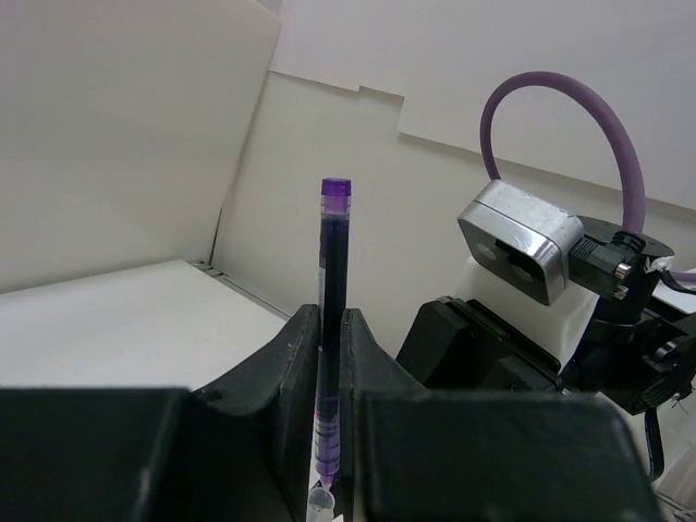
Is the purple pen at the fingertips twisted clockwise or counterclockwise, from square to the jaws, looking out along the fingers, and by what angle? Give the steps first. Ends: upper [338, 179]; lower [323, 487]
Axis, lower to upper (right, down, forward): x=0.06, y=-0.96, z=-0.29
Fingers: x=0.00, y=-0.76, z=0.65
Result: Clockwise by 4°
